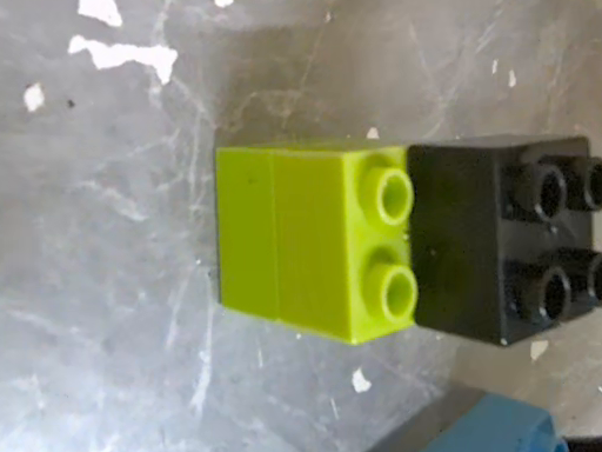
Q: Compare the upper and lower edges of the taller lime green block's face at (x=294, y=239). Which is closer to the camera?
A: upper
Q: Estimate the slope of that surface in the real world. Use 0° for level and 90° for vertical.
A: 88 deg
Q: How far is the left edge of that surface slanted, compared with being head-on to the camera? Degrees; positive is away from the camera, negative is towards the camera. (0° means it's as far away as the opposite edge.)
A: 49
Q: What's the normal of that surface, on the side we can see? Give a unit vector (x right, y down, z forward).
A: x=-0.74, y=0.13, z=-0.66
